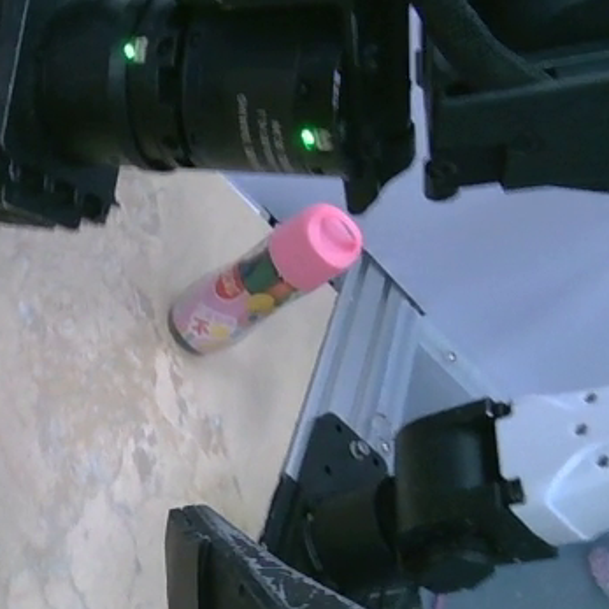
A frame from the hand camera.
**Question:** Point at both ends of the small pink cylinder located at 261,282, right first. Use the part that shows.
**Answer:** 355,221 and 174,338

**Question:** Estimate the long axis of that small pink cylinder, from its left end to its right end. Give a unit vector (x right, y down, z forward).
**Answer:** x=0.74, y=-0.44, z=-0.50

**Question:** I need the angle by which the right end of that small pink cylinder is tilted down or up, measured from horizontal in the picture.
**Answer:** up by 33°

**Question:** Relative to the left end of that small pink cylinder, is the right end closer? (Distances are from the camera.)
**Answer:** yes

